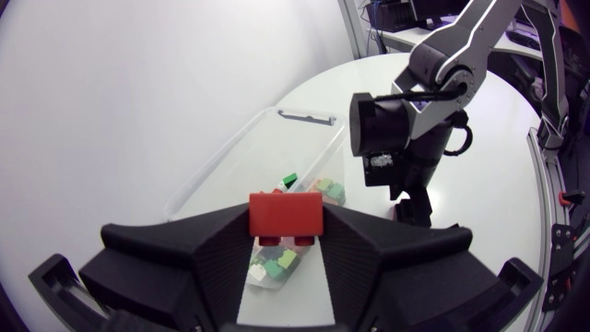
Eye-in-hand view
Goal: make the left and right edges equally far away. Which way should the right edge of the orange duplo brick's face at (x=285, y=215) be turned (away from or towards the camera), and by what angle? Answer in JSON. {"turn": "none", "degrees": 0}
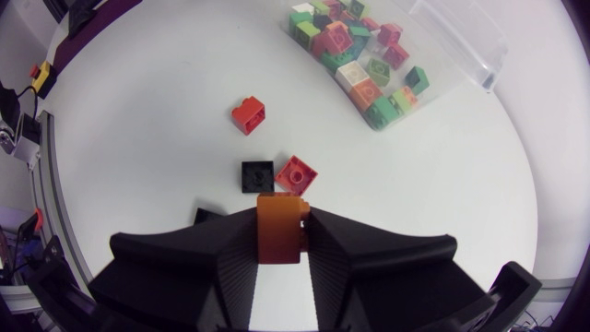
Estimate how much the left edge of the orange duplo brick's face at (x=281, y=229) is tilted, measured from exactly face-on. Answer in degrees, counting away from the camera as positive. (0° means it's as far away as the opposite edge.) -1
